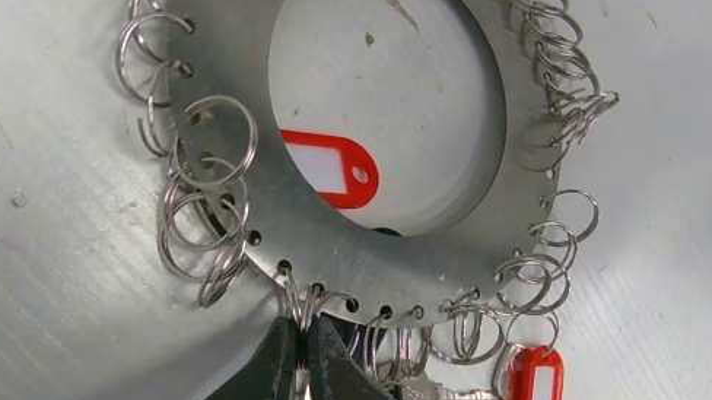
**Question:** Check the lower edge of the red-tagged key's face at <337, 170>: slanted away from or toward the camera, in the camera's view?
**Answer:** toward

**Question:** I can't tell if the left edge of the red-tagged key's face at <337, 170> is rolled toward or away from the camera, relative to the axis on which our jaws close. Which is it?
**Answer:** toward

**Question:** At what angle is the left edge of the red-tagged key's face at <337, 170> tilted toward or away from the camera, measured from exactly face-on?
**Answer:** toward by 32°

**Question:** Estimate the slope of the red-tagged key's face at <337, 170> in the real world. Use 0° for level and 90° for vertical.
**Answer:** 5°

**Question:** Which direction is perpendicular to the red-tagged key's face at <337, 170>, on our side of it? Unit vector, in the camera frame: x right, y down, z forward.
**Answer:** [0.54, -0.19, -0.82]

